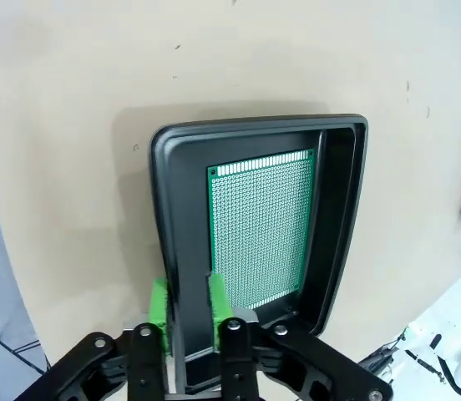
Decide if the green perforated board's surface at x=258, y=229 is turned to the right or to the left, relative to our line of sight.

Right.

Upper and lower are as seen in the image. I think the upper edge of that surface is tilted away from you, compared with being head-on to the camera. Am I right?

No.

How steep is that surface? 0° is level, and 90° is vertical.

2 degrees.

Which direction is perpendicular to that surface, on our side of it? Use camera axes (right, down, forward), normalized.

(0.51, 0.32, -0.80)

